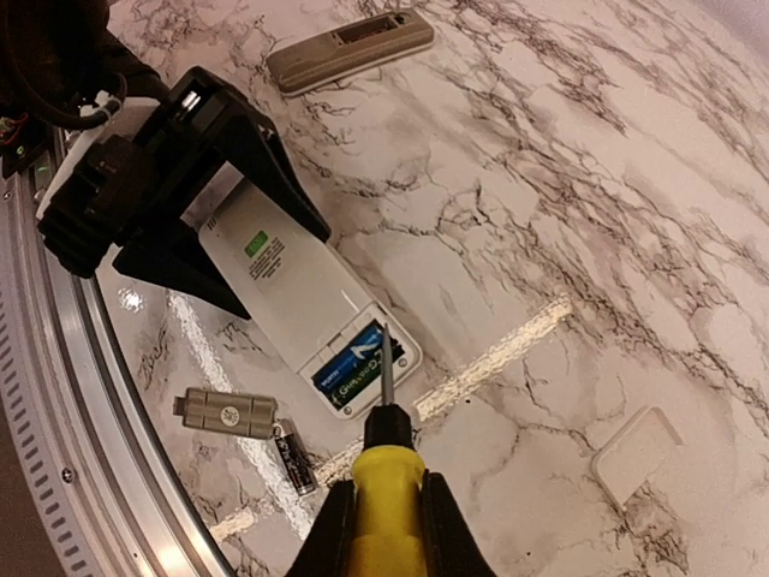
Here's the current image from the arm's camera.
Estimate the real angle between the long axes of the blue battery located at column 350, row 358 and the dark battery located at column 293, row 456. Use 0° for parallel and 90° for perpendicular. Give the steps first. Ends: right column 383, row 329; left column 316, row 388
Axis, left to right (right, down, forward): [0.73, -0.67, -0.12]
Other ends: upper column 279, row 419; lower column 309, row 493
Other axis, lower to upper: [-0.39, -0.88, 0.26]
Result: 74°
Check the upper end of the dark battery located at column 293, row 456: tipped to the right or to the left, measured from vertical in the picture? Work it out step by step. Ends: upper column 279, row 419; lower column 309, row 493
Result: Left
